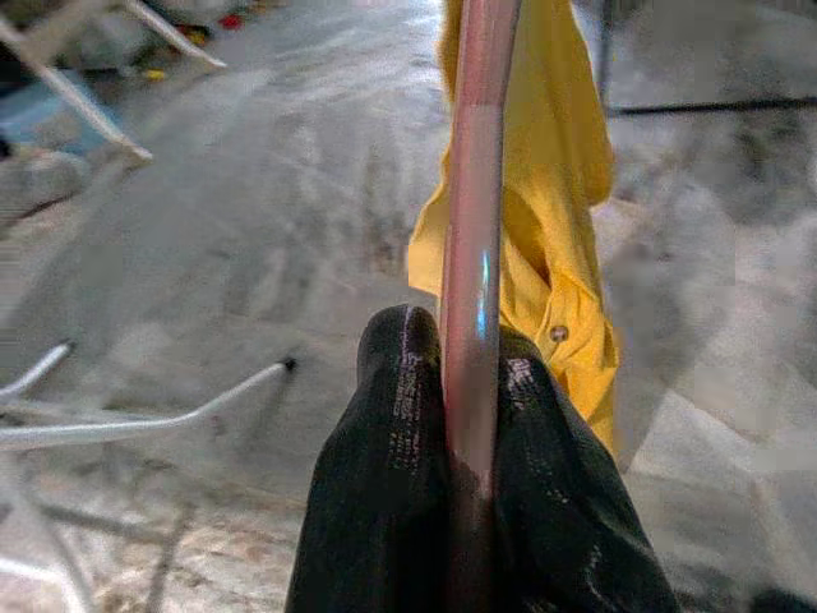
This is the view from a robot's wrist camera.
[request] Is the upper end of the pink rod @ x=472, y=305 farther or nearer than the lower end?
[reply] Farther.
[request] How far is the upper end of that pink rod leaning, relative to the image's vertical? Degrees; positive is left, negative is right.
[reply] -1
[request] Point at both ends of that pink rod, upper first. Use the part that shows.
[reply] x=477, y=0 and x=467, y=611
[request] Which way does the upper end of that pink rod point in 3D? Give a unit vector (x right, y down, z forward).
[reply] (0.05, -0.96, 0.26)
